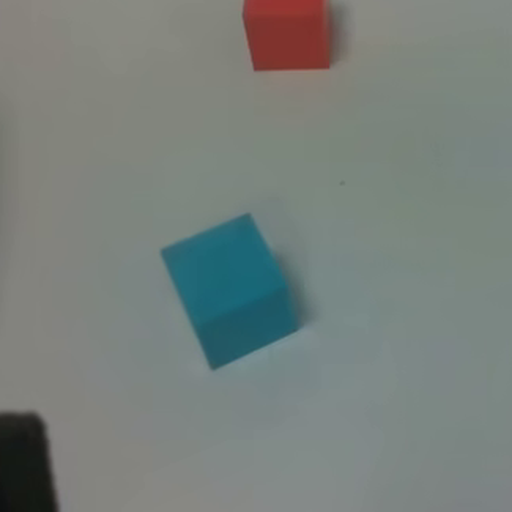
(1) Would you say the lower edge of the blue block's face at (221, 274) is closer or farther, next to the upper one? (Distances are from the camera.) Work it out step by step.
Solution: Normal (right, down, forward): (-0.07, -0.56, -0.82)
Result: closer
